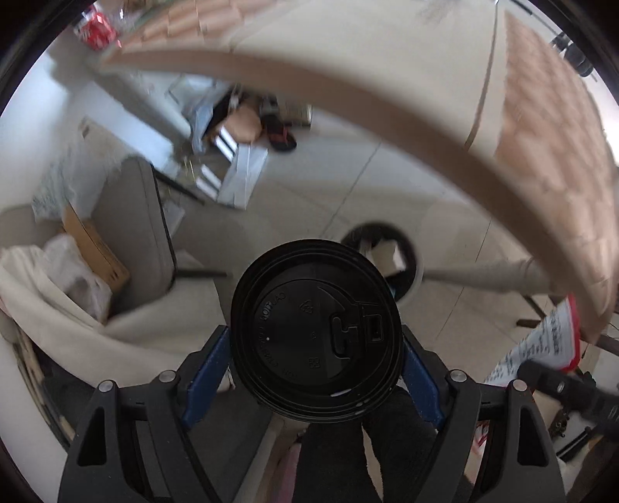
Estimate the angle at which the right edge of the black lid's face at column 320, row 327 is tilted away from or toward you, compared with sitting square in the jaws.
toward me by 7°
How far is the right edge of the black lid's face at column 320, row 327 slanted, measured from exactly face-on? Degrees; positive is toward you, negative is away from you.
4
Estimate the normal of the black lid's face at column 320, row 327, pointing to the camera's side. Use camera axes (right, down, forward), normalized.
[-0.12, -0.28, -0.95]
